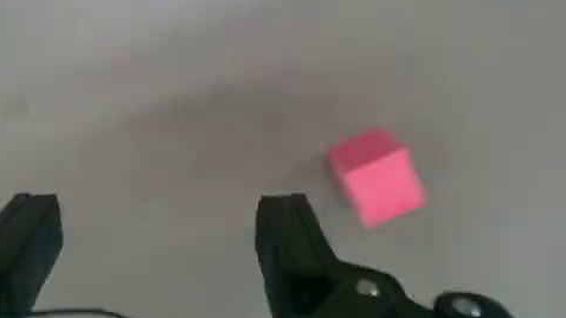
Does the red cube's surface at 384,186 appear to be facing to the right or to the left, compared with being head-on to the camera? right
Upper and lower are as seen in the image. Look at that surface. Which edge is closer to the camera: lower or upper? upper
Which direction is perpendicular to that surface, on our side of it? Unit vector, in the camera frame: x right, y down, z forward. x=0.21, y=0.39, z=-0.90
